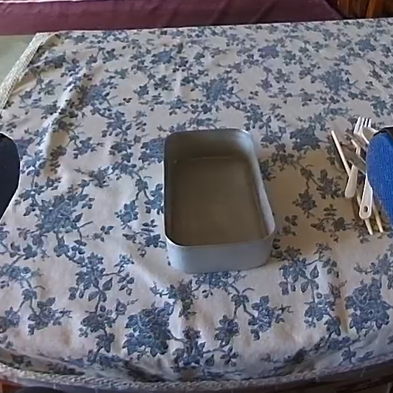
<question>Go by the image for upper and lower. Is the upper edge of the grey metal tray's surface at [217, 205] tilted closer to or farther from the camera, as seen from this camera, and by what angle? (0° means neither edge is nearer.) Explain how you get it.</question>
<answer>Normal (right, down, forward): [-0.03, -0.69, -0.73]
Result: farther from the camera by 42°</answer>
